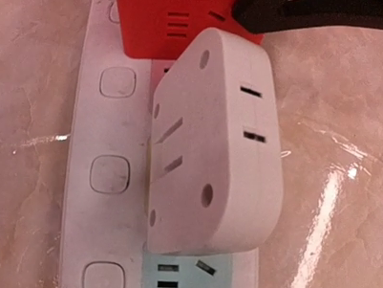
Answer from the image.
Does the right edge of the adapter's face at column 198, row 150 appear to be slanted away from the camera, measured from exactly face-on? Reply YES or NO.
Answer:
NO
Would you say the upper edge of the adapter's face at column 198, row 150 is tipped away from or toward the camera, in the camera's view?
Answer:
Away from the camera.
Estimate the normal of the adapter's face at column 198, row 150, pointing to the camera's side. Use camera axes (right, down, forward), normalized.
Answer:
[-0.86, -0.19, -0.47]
